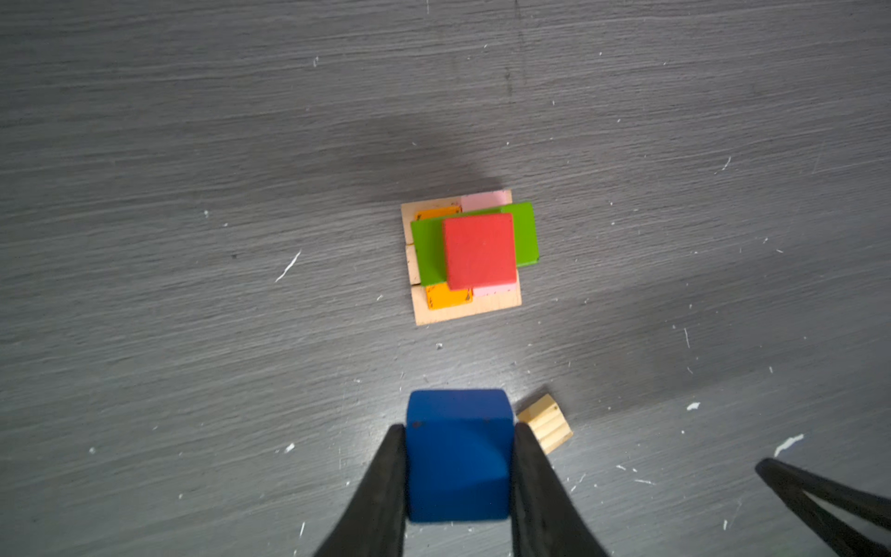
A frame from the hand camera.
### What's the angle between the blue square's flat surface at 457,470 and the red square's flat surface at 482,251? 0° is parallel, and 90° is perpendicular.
9 deg

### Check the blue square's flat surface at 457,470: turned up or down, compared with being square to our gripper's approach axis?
up

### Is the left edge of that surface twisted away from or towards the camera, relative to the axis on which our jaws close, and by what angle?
0 deg

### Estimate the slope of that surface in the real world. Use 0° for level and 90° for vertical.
10 deg

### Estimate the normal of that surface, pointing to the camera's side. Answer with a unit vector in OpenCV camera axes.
x=-0.03, y=0.03, z=-1.00

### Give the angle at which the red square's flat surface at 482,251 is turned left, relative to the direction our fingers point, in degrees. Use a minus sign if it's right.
-8

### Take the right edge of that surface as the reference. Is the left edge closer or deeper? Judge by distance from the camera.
closer

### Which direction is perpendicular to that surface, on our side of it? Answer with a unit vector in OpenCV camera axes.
x=0.11, y=0.10, z=-0.99

